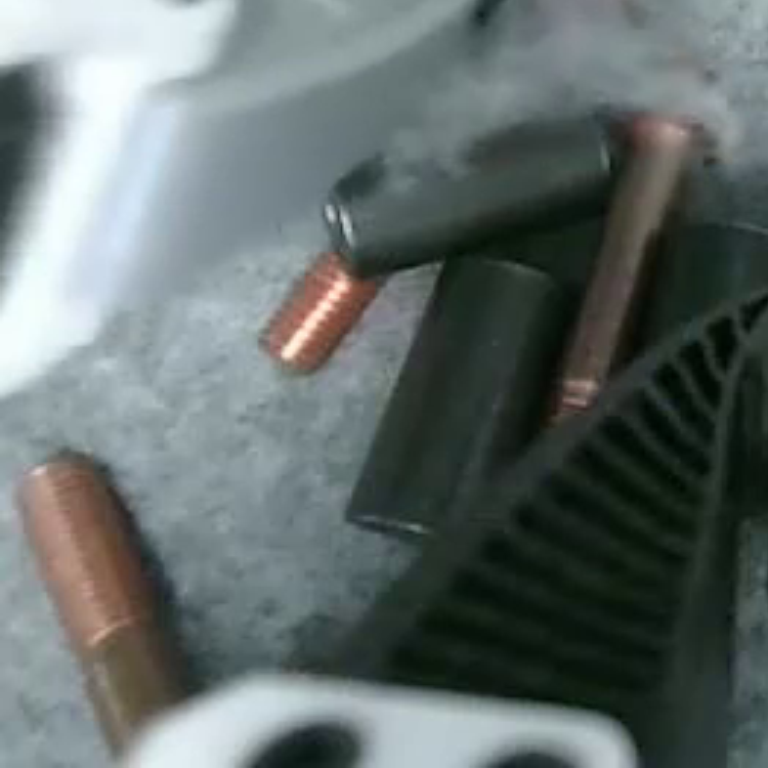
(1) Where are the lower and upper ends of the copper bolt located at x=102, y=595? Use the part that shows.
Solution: x=156, y=734 and x=49, y=457
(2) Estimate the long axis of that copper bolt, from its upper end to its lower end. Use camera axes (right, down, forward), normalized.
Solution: x=0.41, y=0.75, z=-0.52
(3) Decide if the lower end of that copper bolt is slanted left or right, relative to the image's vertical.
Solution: Right
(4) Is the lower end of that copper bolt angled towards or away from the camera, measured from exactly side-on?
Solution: Towards the camera
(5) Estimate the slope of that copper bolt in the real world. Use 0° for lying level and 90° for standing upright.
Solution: 4 deg
